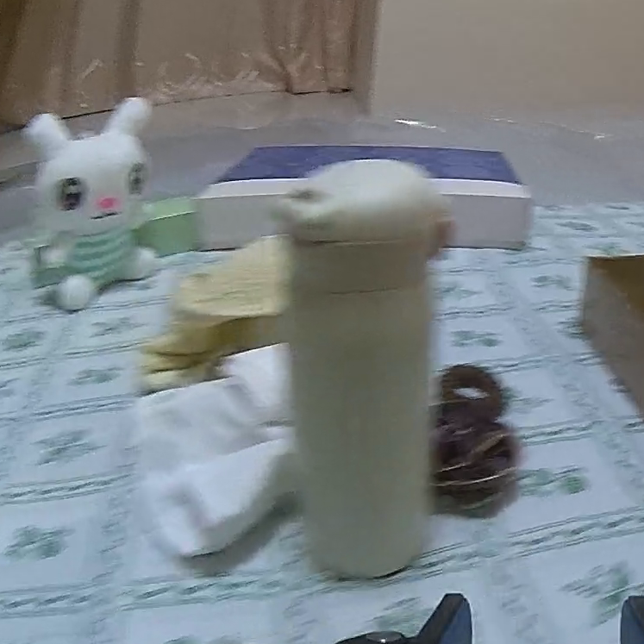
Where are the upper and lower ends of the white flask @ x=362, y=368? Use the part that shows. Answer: x=371, y=160 and x=366, y=576
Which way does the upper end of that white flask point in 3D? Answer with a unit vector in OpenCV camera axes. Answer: [-0.02, -0.92, -0.38]
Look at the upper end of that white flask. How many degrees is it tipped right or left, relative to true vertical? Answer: 2° right
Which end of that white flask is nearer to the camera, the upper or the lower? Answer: The upper end
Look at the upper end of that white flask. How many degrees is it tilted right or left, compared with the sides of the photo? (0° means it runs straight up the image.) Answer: 1° right
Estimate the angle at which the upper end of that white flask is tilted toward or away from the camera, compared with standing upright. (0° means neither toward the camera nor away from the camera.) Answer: 4° away from the camera
